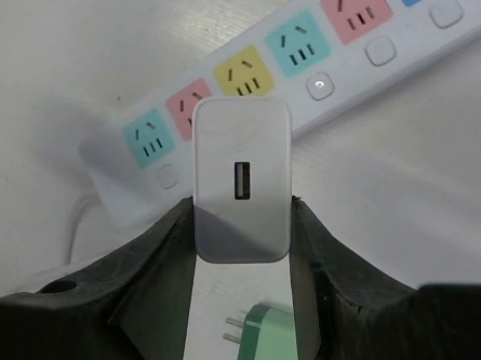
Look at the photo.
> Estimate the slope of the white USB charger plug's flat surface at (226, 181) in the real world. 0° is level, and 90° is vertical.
20 degrees.
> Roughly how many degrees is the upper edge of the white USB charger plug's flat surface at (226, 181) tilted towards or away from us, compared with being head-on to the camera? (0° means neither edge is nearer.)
Towards by 10 degrees.
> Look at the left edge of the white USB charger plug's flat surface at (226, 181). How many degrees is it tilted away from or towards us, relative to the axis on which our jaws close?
Towards by 2 degrees.
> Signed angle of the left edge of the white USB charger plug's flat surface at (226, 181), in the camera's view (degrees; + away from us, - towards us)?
3
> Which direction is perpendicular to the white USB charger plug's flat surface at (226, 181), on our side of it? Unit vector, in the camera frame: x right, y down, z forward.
[-0.01, 0.18, -0.98]
